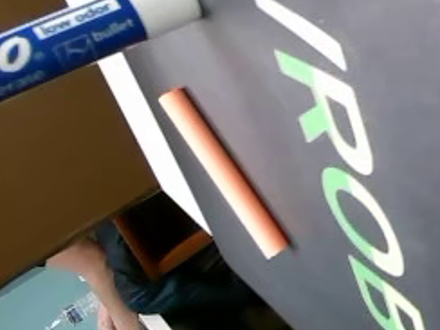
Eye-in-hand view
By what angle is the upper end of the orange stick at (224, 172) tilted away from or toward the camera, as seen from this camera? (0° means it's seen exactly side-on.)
6° away.

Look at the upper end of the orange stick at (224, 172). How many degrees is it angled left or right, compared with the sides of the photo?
35° left.

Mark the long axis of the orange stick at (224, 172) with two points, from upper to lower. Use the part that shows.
(167, 91) and (280, 252)

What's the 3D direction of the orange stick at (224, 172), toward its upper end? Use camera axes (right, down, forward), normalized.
(-0.55, -0.83, 0.11)

